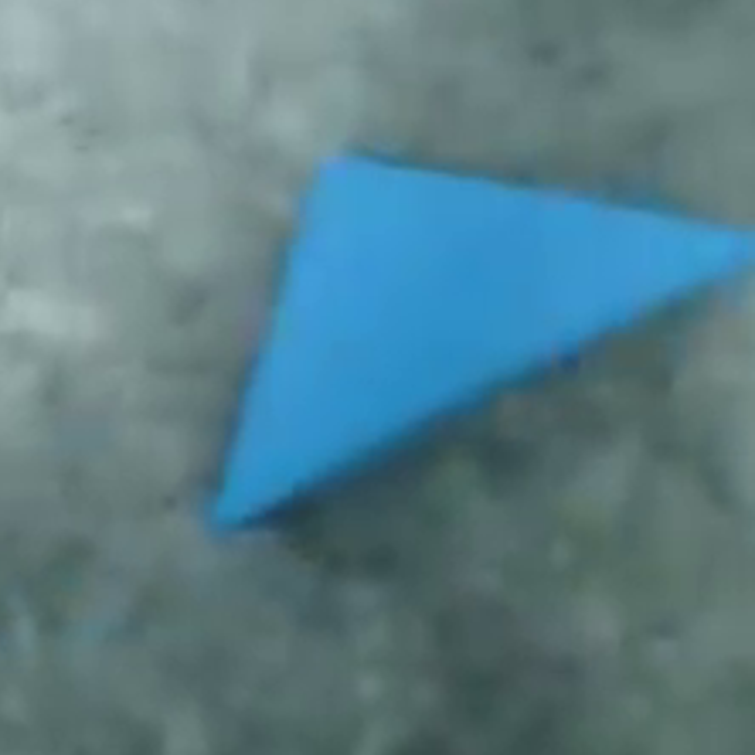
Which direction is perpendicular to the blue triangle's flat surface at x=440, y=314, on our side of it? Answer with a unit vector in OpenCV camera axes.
[0.19, -0.12, -0.97]

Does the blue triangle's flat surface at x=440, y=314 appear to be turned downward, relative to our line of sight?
No

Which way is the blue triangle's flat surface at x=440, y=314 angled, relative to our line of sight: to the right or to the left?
Right

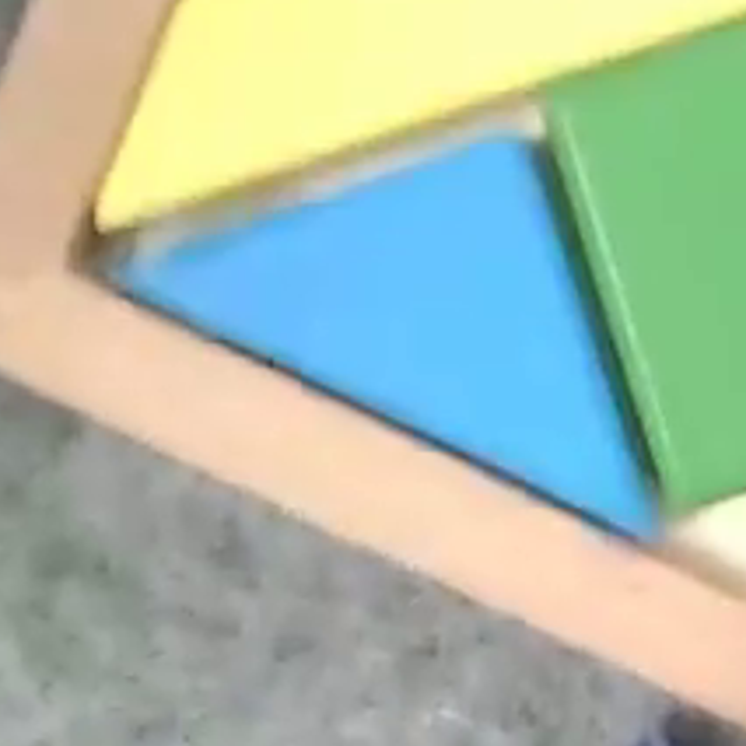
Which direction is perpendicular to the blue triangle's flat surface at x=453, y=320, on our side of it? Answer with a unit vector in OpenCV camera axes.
[-0.11, 0.01, -0.99]

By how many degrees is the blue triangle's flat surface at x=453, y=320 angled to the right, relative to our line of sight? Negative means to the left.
-4

